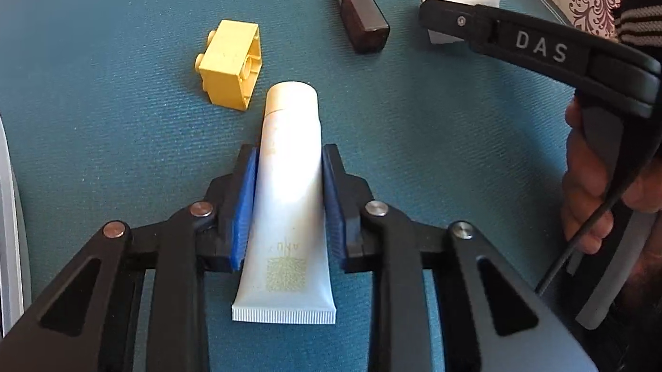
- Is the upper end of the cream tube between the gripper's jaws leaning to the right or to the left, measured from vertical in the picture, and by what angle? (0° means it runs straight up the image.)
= 3° right
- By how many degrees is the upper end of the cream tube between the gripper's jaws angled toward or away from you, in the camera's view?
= 20° away
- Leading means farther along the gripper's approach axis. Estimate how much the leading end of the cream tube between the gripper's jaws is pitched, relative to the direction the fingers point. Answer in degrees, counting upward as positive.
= 34
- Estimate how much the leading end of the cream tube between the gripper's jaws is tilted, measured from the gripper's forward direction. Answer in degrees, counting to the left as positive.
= -4
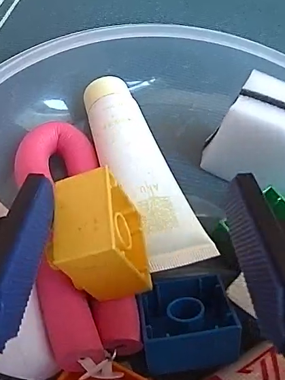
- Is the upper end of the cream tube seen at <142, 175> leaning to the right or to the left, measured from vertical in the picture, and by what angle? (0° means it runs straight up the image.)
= 27° left
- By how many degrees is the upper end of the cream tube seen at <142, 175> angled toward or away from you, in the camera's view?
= 32° away
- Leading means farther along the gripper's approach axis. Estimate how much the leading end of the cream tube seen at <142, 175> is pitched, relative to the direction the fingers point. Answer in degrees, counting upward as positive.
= 28
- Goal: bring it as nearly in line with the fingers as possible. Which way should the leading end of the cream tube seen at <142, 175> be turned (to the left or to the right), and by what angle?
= turn it 25° right
